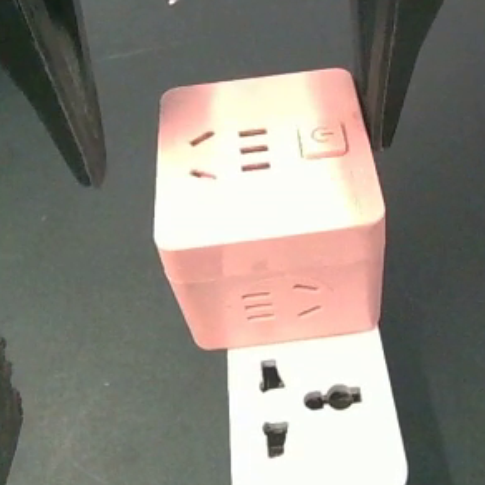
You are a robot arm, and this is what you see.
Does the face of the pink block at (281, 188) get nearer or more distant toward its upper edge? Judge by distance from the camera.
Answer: More distant
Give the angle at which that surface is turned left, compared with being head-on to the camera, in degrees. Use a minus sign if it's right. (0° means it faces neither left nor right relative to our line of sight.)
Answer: 7
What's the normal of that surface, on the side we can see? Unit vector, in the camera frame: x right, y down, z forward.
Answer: (-0.14, -0.55, -0.83)
